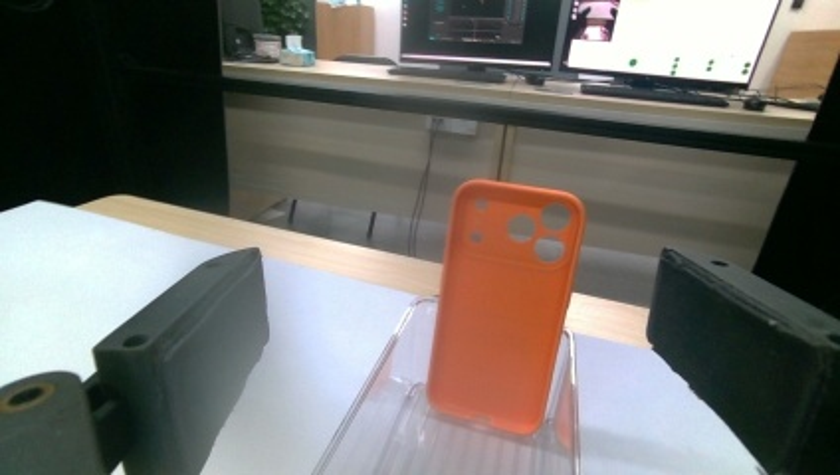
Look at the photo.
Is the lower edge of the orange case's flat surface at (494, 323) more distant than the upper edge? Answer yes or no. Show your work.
Normal (right, down, forward): [-0.24, 0.18, -0.96]
Result: Yes

